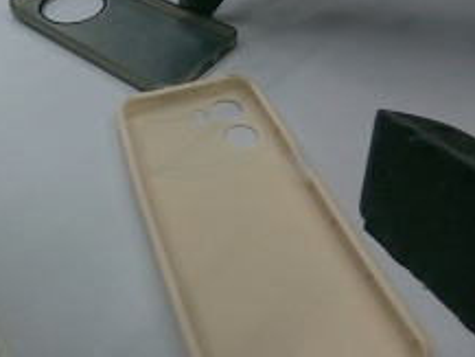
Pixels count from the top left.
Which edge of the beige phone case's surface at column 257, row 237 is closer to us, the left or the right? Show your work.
Normal (right, down, forward): (0.09, -0.63, -0.77)
Result: left
